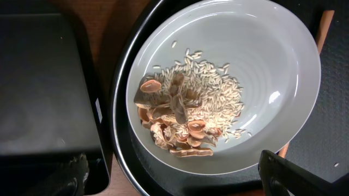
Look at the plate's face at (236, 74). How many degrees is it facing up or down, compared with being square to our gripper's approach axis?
2° up

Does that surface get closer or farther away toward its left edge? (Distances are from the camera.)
Closer

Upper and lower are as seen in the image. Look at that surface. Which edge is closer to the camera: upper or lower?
Upper

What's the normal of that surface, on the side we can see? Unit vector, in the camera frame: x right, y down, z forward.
[0.08, 0.40, -0.91]

